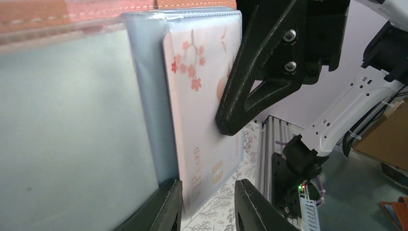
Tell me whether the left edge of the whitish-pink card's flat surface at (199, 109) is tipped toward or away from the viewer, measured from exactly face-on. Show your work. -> Normal (right, down, forward): (0.79, 0.21, -0.57)
Result: Toward.
